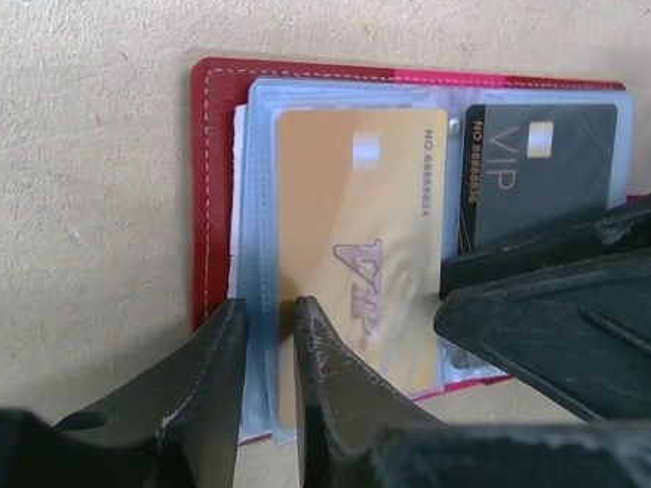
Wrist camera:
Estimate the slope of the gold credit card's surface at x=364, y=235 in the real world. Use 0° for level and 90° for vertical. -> 1°
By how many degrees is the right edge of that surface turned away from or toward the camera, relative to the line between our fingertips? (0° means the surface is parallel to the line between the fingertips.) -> 26° away from the camera
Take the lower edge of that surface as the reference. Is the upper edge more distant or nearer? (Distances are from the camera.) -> Nearer
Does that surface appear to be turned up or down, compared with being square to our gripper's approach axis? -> Up
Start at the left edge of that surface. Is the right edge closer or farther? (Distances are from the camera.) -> Farther
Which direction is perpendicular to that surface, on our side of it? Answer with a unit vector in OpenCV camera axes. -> (0.49, 0.22, -0.84)
